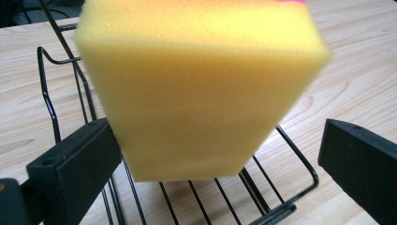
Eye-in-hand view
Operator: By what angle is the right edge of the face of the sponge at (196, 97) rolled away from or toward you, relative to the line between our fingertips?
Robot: 1 degree away.
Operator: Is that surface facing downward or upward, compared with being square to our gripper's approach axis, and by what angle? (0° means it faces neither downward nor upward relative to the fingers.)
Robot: 37 degrees down.
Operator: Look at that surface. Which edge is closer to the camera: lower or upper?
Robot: Upper.
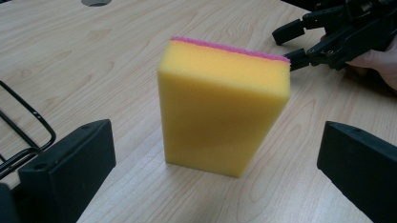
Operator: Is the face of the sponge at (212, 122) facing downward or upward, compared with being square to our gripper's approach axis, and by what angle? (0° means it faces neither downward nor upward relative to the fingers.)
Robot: 34 degrees down.
